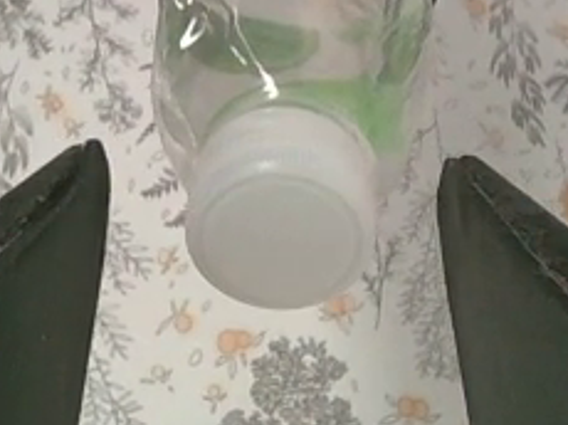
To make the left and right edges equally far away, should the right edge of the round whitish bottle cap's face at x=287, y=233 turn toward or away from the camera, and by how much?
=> turn it 4° toward the camera
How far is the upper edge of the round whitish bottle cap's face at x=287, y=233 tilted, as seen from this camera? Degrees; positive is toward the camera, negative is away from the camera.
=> 36
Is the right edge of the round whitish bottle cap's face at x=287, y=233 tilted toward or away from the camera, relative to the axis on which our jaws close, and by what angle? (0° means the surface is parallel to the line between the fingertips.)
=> 3° away
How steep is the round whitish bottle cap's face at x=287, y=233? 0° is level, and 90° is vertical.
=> 55°
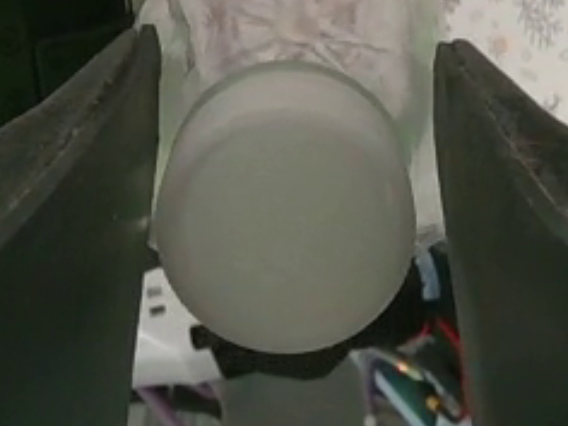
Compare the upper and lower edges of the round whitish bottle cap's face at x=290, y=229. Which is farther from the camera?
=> lower
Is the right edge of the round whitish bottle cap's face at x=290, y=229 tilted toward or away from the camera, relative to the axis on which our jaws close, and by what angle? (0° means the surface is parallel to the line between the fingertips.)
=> 5° toward
